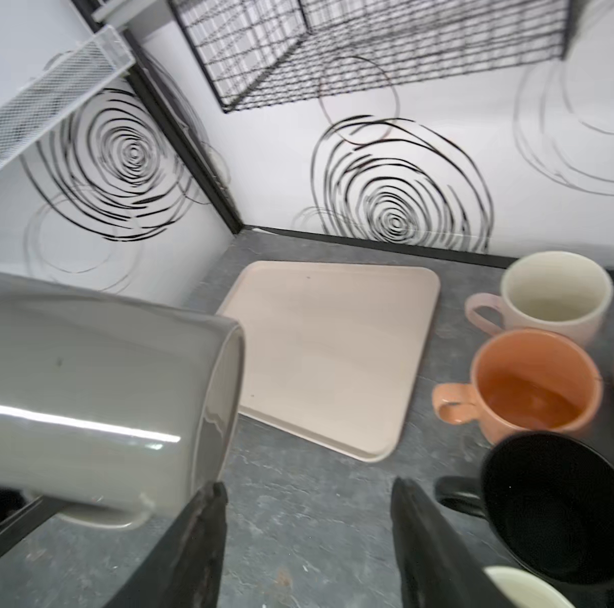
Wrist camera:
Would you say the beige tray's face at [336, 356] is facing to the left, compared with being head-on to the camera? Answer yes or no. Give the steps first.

Normal (right, down, forward): (-0.40, -0.61, -0.69)
Result: yes

